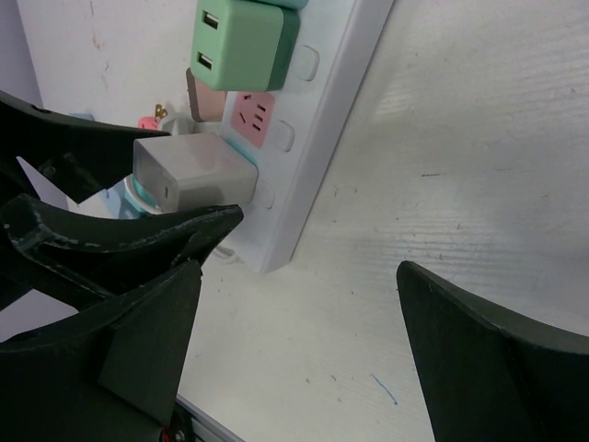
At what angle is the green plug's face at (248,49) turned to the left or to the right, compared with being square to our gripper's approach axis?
39 degrees right
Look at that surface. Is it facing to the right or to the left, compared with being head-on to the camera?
right
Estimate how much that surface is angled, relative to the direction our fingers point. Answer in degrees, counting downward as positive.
1
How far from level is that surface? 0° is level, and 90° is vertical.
87 degrees
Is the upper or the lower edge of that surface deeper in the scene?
lower
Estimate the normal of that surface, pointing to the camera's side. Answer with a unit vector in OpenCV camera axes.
[0.61, 0.60, -0.51]
